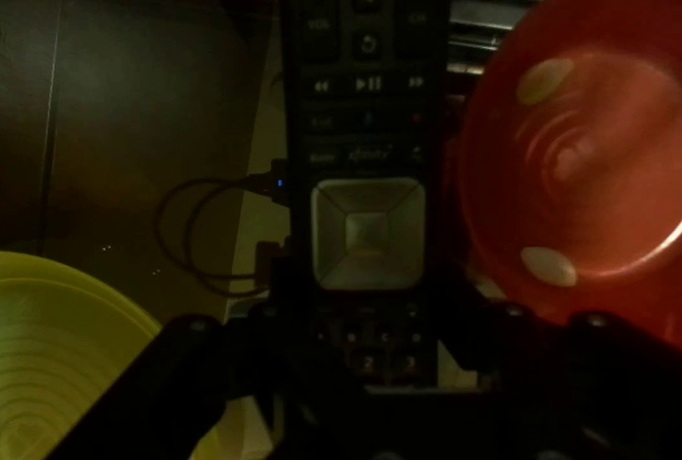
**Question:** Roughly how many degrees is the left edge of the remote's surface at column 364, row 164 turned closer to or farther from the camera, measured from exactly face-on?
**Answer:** Closer by 7 degrees

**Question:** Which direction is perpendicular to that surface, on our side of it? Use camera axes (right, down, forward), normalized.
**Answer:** (0.08, 0.19, -0.98)

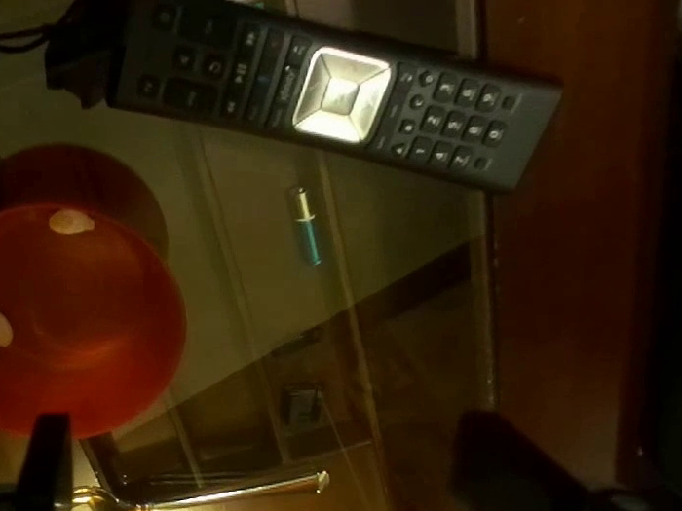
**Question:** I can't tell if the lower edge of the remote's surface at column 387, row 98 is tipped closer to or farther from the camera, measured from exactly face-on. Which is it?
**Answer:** Farther

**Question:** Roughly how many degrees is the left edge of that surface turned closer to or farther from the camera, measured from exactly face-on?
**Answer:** Closer by 19 degrees

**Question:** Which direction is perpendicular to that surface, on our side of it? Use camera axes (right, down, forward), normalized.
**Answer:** (0.26, 0.42, -0.87)

